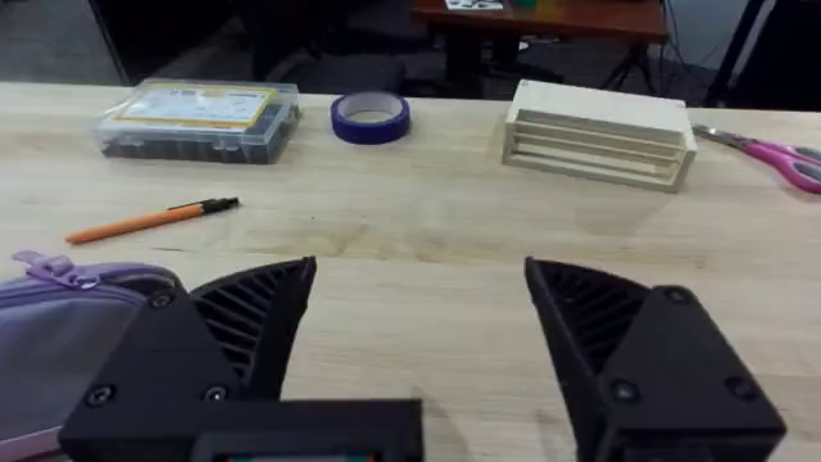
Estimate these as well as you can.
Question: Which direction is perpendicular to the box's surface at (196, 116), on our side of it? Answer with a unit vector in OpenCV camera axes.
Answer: x=0.01, y=-0.74, z=-0.67

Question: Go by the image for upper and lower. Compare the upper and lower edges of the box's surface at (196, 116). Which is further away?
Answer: Upper.

